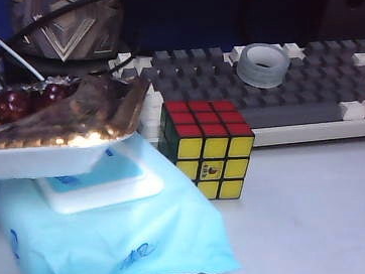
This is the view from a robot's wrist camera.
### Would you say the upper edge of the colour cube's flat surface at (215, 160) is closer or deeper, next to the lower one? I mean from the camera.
Closer.

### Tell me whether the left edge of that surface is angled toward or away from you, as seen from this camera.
Toward.

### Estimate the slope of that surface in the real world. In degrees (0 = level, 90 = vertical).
88 deg.

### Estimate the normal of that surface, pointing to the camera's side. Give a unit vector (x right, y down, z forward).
[0.18, 0.49, -0.85]

